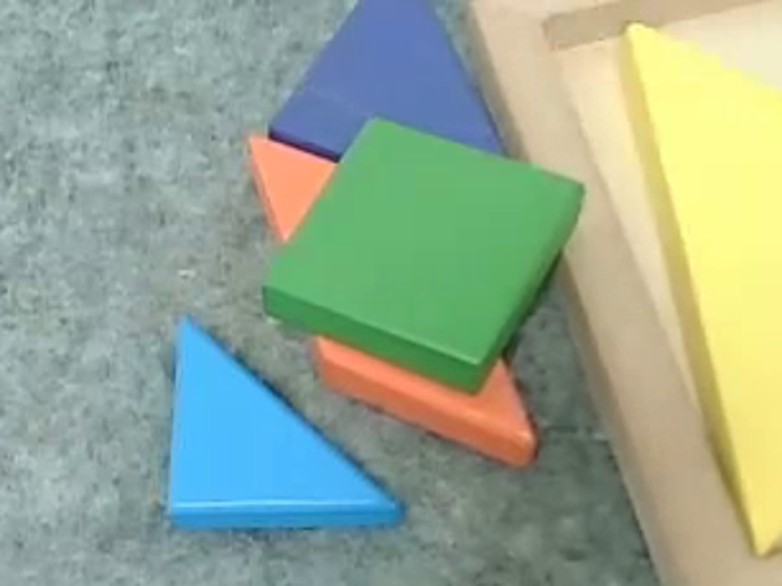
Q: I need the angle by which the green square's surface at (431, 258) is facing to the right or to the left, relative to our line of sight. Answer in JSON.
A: {"direction": "right", "degrees": 6}
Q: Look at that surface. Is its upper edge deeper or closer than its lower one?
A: deeper
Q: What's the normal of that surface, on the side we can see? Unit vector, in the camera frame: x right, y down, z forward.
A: x=0.05, y=-0.57, z=-0.82
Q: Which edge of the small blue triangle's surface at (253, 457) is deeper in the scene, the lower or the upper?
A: upper
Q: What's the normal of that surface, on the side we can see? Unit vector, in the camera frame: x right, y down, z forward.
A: x=0.06, y=-0.66, z=-0.75
